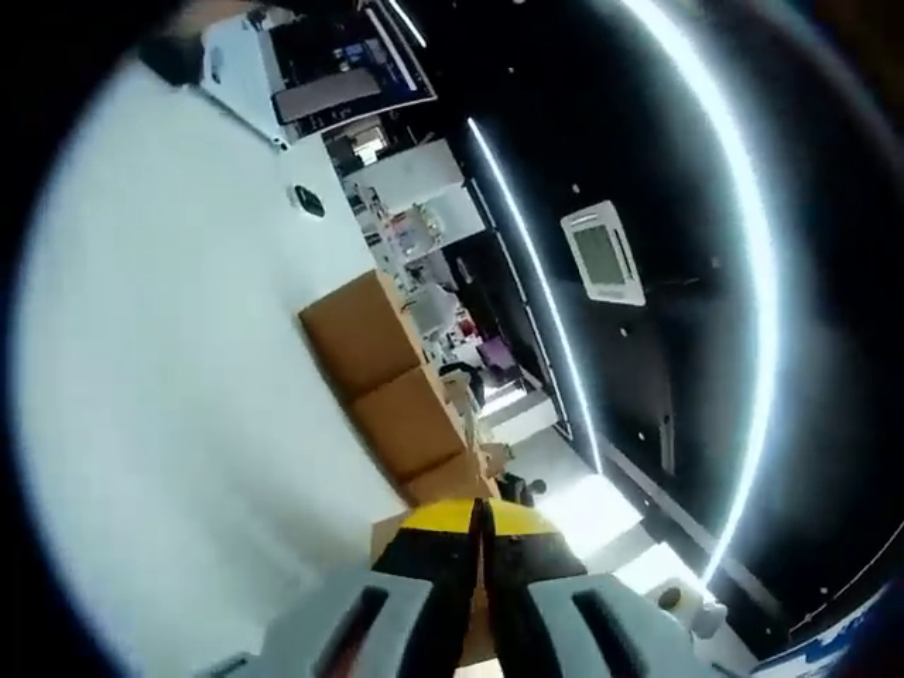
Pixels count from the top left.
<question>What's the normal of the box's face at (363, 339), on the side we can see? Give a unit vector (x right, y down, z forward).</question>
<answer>[0.11, 0.19, -0.98]</answer>
